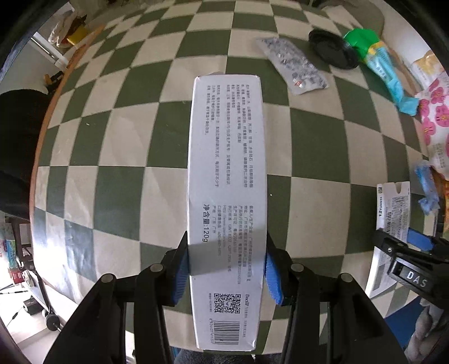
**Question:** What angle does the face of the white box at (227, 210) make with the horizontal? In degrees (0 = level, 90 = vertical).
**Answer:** 3°

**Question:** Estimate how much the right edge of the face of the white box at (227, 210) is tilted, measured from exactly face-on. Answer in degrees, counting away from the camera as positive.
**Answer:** -4

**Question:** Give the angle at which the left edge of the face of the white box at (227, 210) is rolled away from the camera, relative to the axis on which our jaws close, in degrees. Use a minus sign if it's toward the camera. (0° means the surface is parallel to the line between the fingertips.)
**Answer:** 6

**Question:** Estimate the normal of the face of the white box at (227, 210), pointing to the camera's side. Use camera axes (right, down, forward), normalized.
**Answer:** (-0.09, -0.13, -0.99)

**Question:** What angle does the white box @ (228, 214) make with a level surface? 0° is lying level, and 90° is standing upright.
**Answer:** 0°

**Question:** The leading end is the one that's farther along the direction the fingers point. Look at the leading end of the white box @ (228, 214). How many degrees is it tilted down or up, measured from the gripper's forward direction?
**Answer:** up by 70°

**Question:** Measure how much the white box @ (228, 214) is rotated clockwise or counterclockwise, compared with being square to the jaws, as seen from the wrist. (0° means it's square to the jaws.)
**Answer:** counterclockwise by 1°

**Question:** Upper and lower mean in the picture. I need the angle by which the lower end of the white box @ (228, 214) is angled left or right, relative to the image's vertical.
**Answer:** 0°

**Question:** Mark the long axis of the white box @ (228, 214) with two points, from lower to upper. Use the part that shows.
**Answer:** (228, 351) and (226, 74)

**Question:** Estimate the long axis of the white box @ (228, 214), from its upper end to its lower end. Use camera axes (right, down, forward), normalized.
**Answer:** (0.01, 0.99, -0.13)

